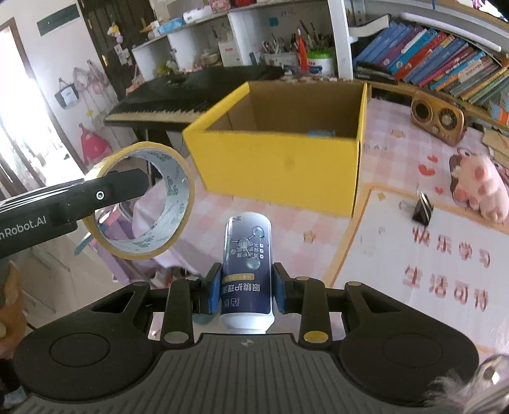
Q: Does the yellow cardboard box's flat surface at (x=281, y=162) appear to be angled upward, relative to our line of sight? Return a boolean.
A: false
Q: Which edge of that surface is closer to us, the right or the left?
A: right
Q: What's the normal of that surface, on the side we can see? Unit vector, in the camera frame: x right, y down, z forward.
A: [-0.41, 0.72, -0.57]
